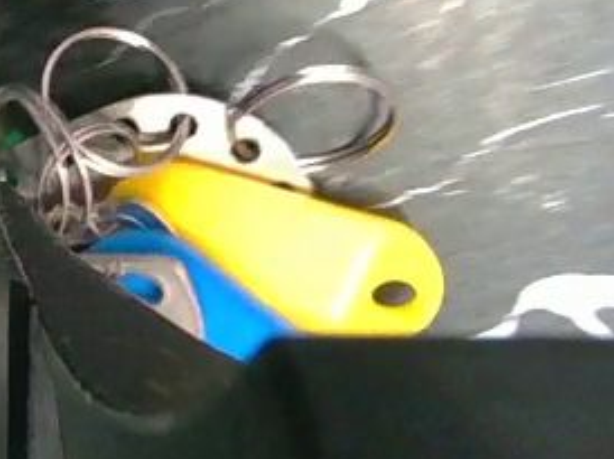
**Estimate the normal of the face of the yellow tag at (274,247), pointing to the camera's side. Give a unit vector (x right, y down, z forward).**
x=0.04, y=0.25, z=-0.97

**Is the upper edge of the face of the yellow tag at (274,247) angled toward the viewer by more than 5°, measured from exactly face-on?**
Yes

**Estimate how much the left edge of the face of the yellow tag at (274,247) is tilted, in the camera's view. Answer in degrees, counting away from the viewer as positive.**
-1

